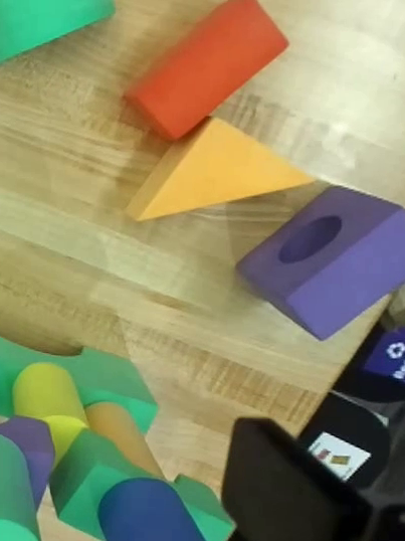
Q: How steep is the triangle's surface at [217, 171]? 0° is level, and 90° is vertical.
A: 2 degrees
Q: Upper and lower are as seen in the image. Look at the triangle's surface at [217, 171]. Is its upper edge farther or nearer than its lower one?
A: nearer
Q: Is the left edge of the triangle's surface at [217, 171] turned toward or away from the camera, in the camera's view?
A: toward
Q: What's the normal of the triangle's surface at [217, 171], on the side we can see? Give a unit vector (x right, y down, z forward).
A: (0.31, 0.29, -0.91)
